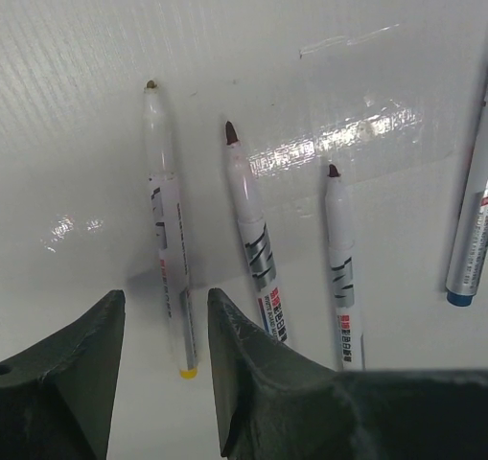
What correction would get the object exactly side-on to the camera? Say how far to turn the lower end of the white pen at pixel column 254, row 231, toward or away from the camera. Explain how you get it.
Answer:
Ends: lower column 279, row 343; upper column 229, row 121
Axis, upper to lower (right, down, forward): (0.21, 0.87, 0.45)
Result: turn it 30 degrees toward the camera
